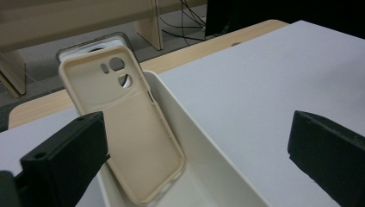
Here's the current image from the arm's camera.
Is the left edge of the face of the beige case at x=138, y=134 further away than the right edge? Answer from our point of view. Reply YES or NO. NO
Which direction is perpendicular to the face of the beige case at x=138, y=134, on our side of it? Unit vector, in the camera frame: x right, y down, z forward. (0.52, -0.15, -0.84)
